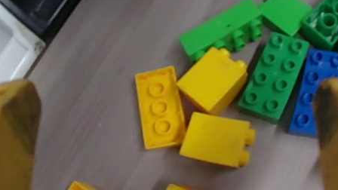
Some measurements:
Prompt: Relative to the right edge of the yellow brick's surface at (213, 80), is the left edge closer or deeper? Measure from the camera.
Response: Deeper

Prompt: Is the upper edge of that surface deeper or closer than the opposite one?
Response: Deeper

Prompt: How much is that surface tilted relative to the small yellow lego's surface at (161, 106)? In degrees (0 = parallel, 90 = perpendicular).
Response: 0°

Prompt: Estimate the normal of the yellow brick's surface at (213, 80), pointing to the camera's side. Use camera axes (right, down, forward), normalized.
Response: [-0.25, -0.32, -0.92]

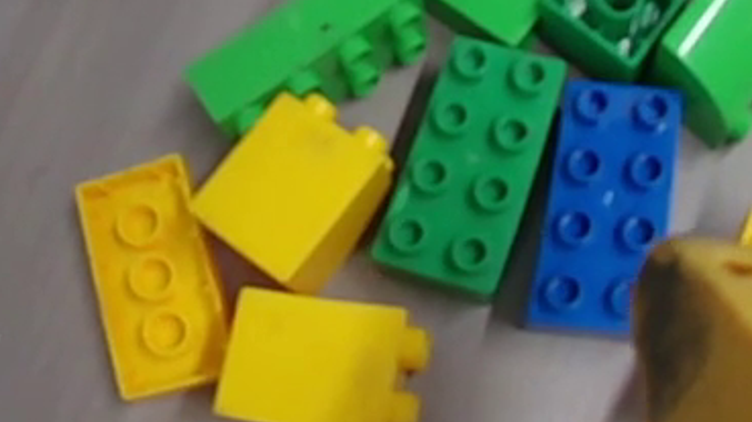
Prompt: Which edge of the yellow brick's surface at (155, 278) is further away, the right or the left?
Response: The left edge

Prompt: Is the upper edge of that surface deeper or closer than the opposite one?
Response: Deeper

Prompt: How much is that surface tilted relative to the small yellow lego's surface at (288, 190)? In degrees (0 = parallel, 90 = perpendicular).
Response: 2°

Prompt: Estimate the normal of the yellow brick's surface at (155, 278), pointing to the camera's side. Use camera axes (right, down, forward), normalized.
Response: [-0.14, -0.27, -0.95]

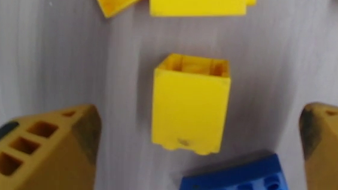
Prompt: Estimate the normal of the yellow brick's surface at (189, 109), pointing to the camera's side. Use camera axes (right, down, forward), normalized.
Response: [-0.20, 0.38, -0.90]

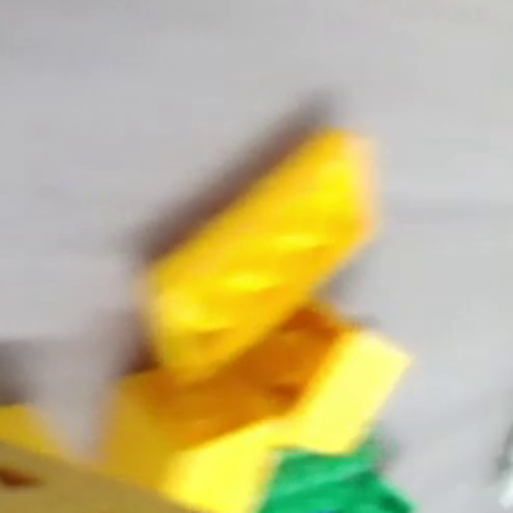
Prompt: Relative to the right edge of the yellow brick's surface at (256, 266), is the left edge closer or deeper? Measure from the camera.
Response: Closer

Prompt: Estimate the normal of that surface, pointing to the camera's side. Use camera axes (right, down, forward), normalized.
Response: [0.66, 0.44, -0.61]

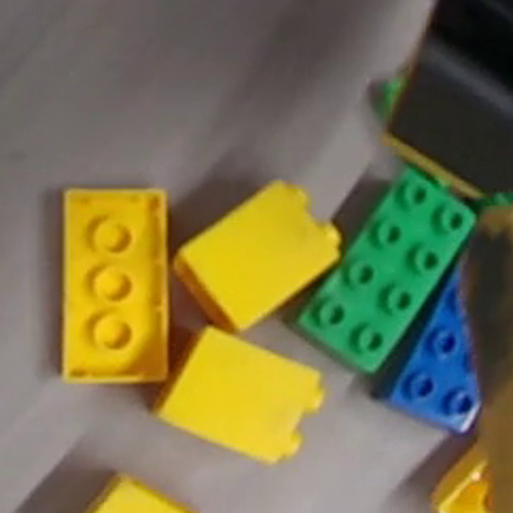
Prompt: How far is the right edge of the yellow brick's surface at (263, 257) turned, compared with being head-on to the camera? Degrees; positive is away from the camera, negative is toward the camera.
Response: 10

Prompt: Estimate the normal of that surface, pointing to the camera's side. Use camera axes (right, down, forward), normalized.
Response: [0.17, -0.14, -0.97]

